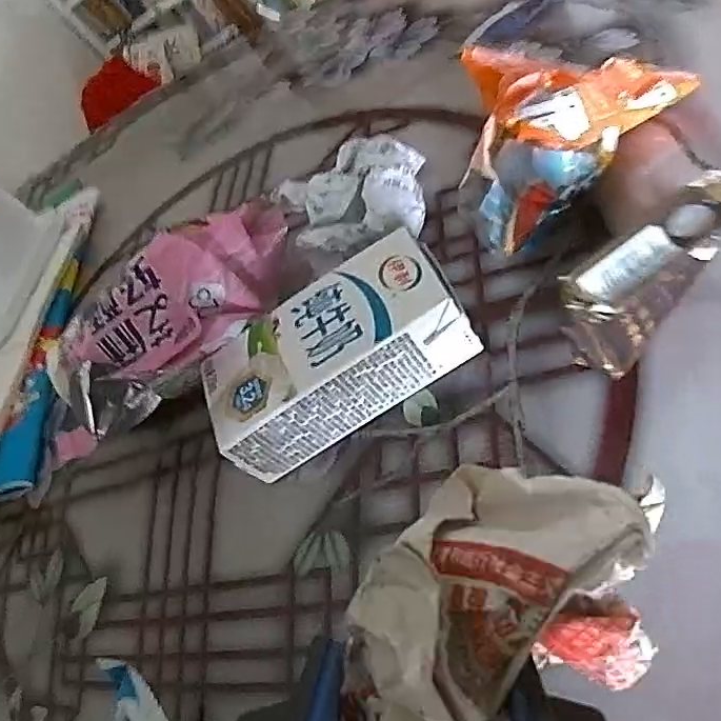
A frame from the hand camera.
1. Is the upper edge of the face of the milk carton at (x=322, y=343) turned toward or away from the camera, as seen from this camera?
away from the camera
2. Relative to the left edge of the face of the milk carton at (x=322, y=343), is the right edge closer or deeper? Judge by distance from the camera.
closer
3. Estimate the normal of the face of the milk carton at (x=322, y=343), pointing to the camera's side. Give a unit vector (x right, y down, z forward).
(-0.47, -0.49, -0.74)
